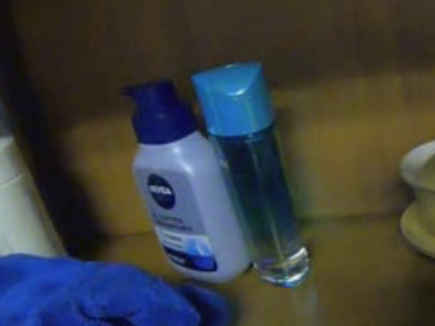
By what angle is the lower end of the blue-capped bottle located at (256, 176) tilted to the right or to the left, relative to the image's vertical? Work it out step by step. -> Ends: lower (291, 286); upper (225, 65)
Result: 17° right
